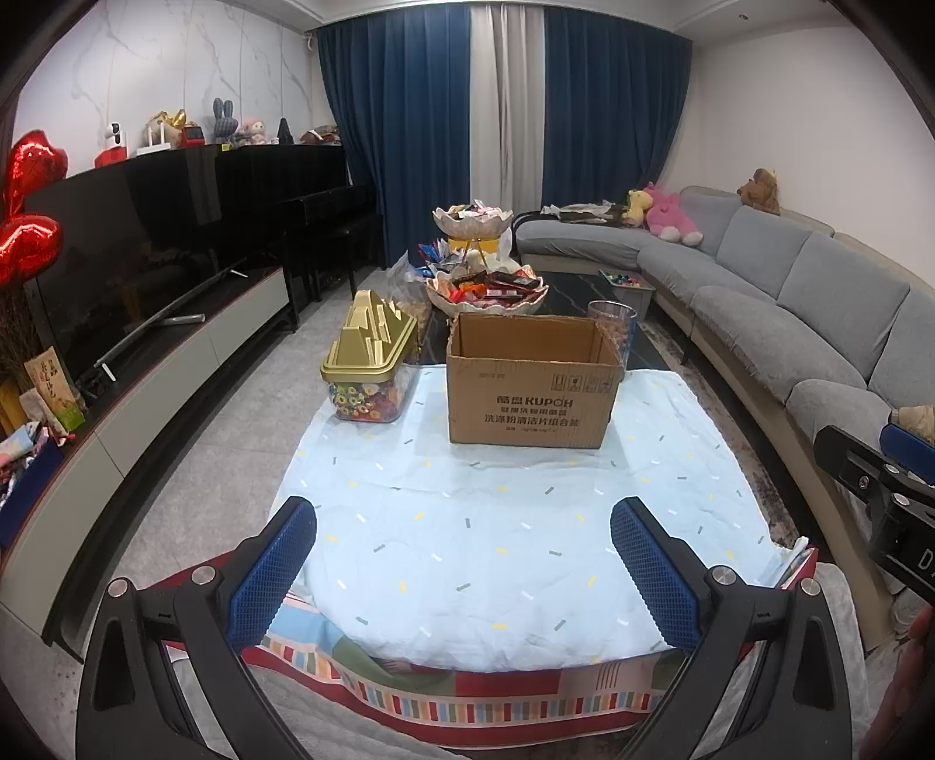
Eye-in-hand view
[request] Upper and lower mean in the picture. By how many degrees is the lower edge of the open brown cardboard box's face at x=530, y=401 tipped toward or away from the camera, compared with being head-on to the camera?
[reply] Away by 38°
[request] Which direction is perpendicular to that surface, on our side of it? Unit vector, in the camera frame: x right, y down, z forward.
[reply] (-0.09, 0.56, -0.82)
